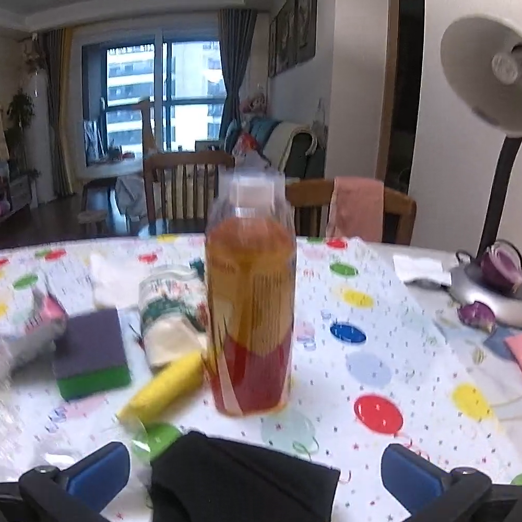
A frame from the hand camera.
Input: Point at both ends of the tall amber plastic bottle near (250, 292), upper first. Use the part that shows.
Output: (251, 169) and (249, 416)
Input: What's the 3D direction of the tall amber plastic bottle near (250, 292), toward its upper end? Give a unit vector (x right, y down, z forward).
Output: x=0.02, y=-0.96, z=-0.26
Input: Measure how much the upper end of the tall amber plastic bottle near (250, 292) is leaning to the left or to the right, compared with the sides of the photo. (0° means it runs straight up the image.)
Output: 0 degrees
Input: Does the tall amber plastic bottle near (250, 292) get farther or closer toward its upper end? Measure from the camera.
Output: Closer
